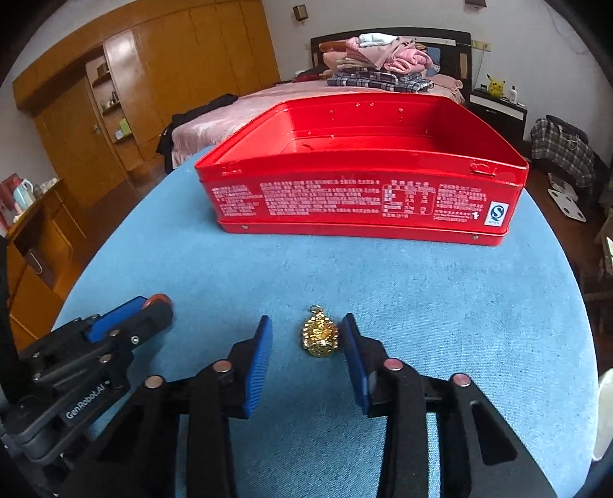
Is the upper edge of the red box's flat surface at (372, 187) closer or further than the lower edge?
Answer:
closer
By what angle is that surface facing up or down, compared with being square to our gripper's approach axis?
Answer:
35° down
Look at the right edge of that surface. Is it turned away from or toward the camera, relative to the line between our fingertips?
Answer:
toward the camera
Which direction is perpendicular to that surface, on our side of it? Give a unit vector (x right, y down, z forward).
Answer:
(-0.24, 0.71, -0.66)
